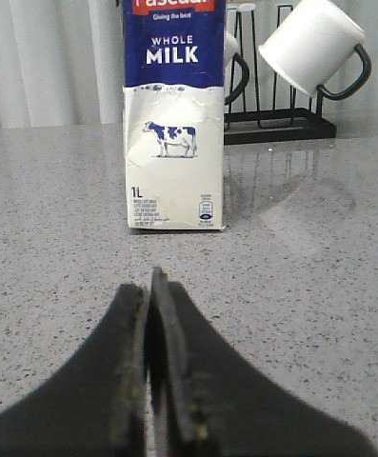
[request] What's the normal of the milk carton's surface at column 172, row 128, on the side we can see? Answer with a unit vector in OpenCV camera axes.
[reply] (-0.04, 0.39, -0.92)
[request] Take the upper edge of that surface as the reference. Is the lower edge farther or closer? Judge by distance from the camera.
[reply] Farther.
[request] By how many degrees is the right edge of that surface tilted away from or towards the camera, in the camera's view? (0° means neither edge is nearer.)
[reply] 4 deg towards.
